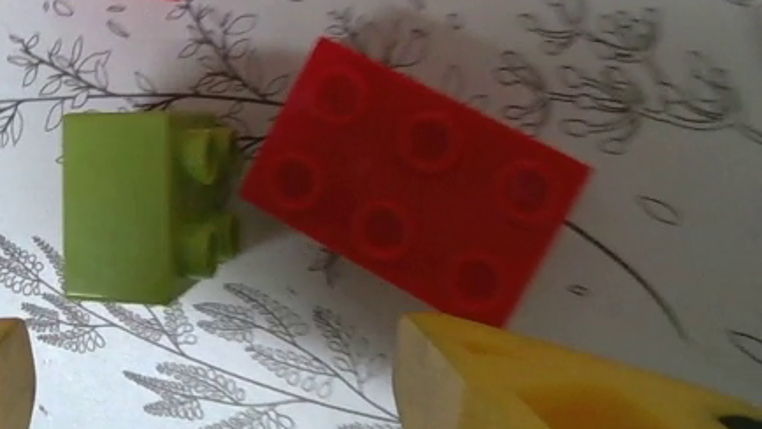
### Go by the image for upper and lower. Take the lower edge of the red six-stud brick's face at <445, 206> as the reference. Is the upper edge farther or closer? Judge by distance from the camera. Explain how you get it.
Normal (right, down, forward): x=-0.06, y=0.15, z=-0.99
Result: closer

